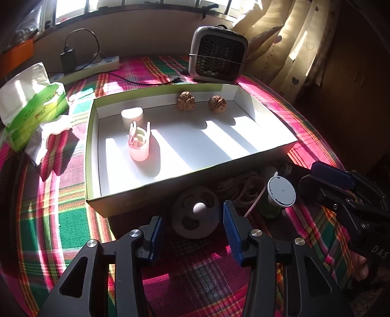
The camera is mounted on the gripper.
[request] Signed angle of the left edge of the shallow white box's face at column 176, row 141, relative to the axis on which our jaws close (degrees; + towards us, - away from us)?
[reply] 9
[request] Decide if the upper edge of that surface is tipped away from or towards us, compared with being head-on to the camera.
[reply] Away
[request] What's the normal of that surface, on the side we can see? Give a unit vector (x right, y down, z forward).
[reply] x=0.18, y=-0.62, z=-0.77
